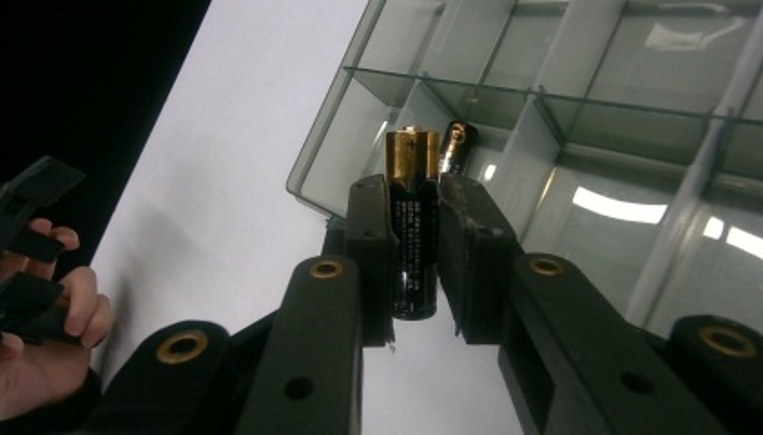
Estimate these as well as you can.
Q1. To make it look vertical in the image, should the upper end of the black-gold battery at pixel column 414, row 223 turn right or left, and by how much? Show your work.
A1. Ends: upper column 410, row 127; lower column 419, row 319
Result: Turn it right by 3°

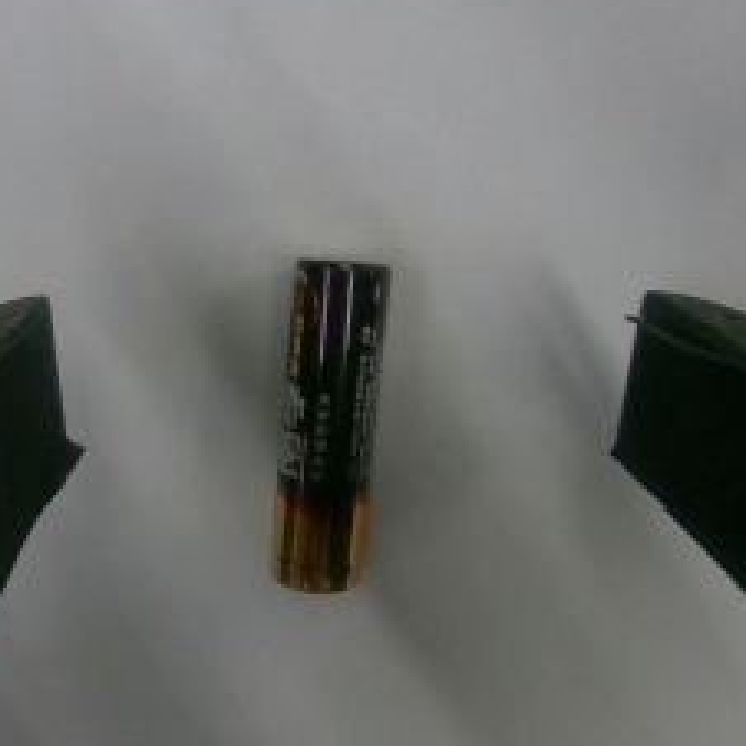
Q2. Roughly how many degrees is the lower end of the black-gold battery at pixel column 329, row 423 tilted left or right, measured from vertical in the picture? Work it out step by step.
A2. Ends: lower column 315, row 591; upper column 342, row 262
Result: Left by 5°

